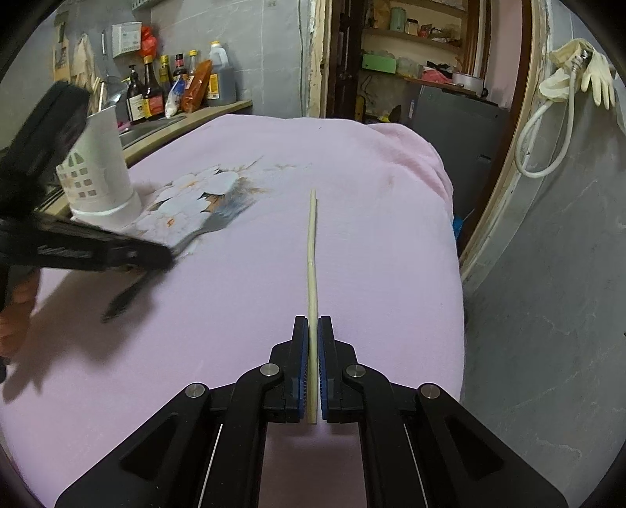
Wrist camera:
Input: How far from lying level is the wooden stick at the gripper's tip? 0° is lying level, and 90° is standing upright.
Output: 3°.
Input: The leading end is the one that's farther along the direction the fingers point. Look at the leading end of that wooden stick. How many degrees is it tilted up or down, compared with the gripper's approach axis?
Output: 29° up.
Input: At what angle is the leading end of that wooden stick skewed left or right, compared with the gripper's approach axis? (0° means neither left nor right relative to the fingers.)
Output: 0°.
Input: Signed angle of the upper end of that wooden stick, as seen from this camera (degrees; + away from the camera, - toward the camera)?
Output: 46
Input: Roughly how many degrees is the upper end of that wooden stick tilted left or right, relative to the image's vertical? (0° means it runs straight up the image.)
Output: 1° left.
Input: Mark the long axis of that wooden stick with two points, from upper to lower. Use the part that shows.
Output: column 311, row 189 and column 313, row 423
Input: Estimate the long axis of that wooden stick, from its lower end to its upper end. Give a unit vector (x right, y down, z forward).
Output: [-0.01, -0.68, 0.74]
